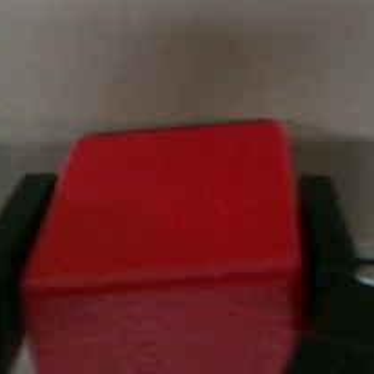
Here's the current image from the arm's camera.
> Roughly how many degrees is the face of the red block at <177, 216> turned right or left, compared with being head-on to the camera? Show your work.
Normal (right, down, forward): [-0.06, -0.78, -0.63]
Result: 6 degrees left.
